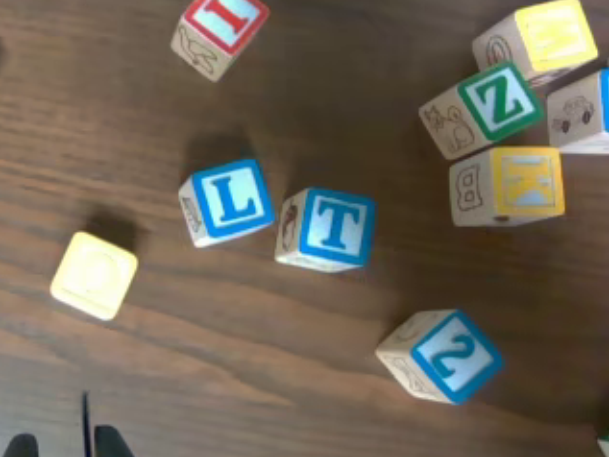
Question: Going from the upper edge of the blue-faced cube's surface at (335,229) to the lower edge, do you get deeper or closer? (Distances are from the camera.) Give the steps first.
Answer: Normal (right, down, forward): (0.38, -0.14, -0.91)
Result: closer

